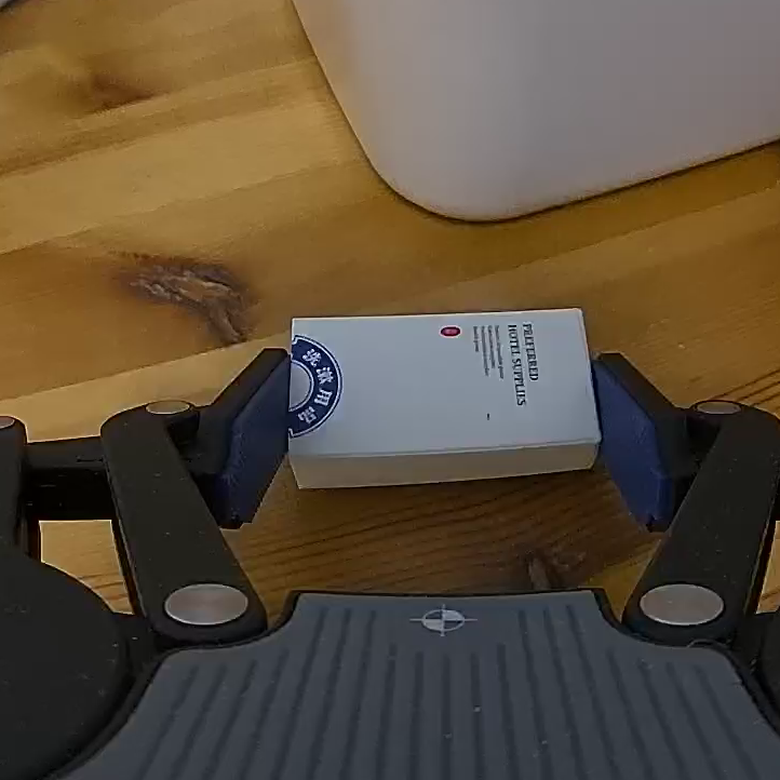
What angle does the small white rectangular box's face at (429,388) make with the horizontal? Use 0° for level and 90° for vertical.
4 degrees
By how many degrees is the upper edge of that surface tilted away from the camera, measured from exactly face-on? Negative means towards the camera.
23
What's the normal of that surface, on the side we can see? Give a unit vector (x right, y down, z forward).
(-0.04, -0.39, -0.92)
